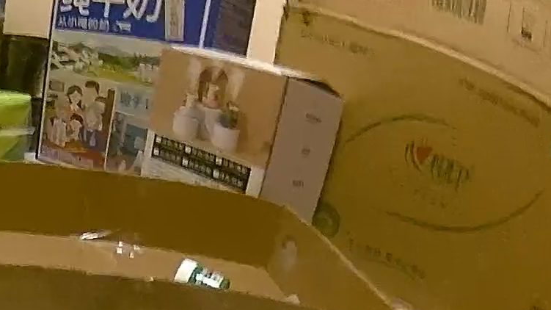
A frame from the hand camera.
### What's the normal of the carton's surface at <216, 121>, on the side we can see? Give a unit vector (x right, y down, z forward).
[-0.46, -0.02, -0.89]

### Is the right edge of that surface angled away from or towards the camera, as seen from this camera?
Towards

